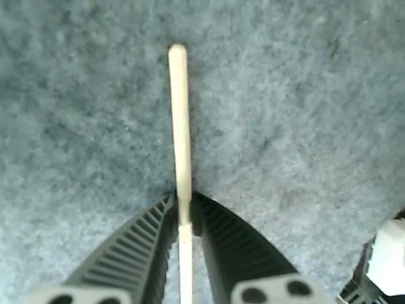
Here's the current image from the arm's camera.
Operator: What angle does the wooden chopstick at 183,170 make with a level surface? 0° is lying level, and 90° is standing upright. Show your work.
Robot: Ends: upper 178,44; lower 188,303
Axis, lower to upper (right, down, forward): (-0.01, -0.92, -0.40)
Up: (0.28, 0.47, -0.84)
Result: 6°
